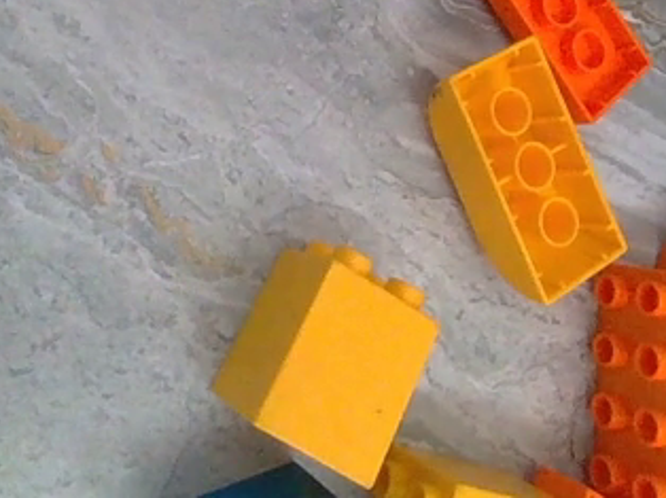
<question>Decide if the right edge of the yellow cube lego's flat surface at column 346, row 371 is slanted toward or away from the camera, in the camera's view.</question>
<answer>Away</answer>
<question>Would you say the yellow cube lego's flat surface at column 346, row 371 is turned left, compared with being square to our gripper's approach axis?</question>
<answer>No</answer>
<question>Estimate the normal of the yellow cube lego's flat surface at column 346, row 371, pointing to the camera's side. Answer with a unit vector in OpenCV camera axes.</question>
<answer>x=0.41, y=0.06, z=-0.91</answer>
